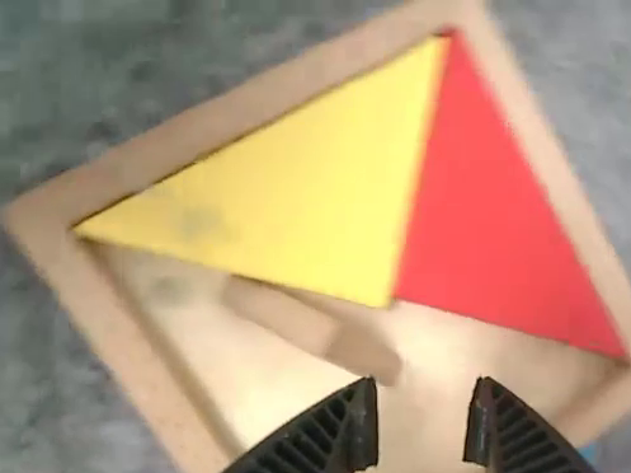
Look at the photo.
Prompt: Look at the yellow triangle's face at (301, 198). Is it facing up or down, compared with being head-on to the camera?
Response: up

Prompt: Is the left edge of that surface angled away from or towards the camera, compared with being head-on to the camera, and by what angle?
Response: towards the camera by 3 degrees

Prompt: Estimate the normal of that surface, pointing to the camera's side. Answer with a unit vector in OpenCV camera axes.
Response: x=0.07, y=-0.11, z=-0.99

